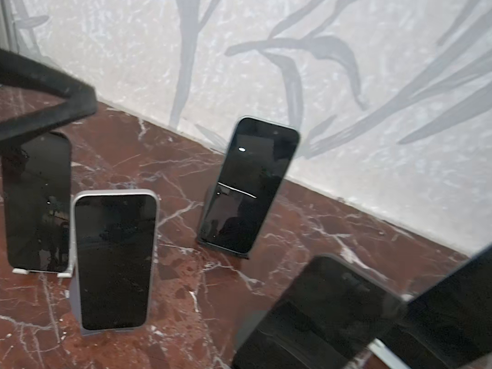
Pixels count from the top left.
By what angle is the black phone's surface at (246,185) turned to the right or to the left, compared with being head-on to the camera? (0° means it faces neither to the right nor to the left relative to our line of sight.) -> right by 4 degrees
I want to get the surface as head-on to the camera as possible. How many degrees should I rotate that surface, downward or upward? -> turn it up by 15 degrees
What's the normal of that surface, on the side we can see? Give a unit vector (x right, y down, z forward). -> x=0.07, y=0.25, z=-0.96
